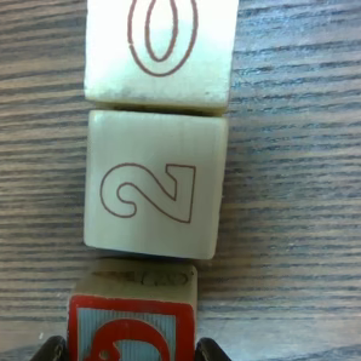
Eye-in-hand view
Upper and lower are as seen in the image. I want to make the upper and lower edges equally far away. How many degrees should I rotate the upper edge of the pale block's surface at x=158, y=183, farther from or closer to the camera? Turn it farther from the camera by 6 degrees
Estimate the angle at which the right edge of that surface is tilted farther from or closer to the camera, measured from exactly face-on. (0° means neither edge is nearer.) Closer to the camera by 5 degrees
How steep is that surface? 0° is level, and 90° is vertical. 1 degree
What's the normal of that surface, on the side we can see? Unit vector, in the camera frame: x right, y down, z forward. (-0.04, 0.10, -0.99)
